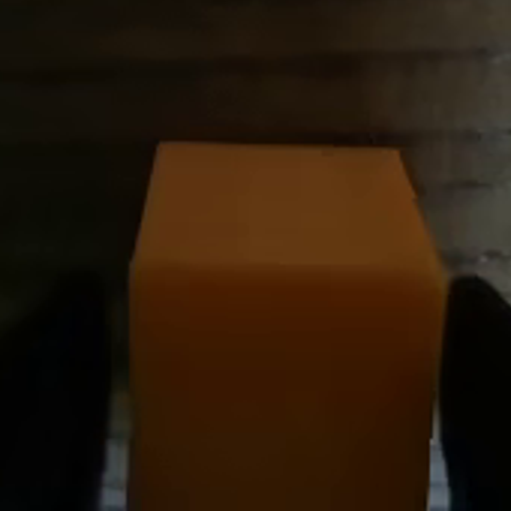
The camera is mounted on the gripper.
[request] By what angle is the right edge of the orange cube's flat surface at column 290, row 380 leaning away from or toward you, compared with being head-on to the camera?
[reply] 6 deg away
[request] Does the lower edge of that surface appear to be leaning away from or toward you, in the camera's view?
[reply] away
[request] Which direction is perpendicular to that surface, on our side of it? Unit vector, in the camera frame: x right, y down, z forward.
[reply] [0.06, 0.38, -0.92]
